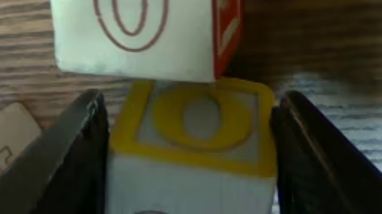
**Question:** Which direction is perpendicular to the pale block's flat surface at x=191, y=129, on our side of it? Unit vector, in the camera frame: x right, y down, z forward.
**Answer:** x=0.03, y=-0.76, z=-0.65

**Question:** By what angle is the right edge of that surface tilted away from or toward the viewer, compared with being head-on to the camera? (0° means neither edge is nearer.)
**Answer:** Away from the viewer by 3 degrees.

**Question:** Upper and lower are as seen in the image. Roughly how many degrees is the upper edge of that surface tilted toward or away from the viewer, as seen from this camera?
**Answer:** Away from the viewer by 47 degrees.

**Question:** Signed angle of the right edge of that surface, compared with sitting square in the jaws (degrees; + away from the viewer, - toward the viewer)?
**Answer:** 1

